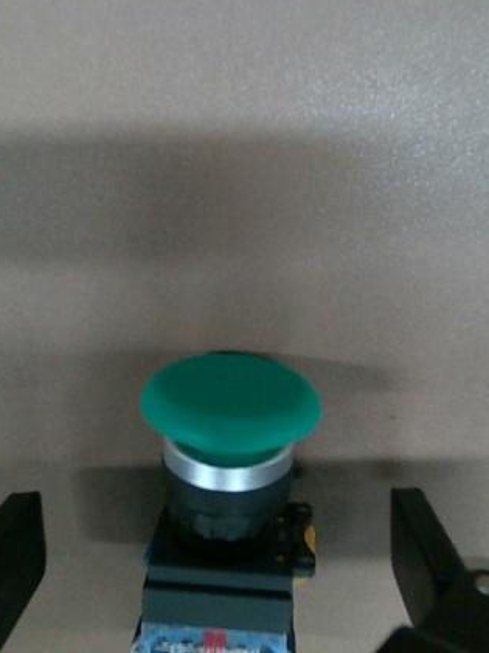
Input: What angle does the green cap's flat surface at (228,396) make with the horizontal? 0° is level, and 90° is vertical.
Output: 76 degrees
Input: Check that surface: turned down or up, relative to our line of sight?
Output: up
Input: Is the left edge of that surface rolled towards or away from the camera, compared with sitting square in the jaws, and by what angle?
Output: towards by 4 degrees
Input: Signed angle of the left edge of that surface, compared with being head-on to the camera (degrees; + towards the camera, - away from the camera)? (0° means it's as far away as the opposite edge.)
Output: 4
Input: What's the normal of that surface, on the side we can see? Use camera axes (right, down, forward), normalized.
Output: [0.06, -0.86, -0.50]
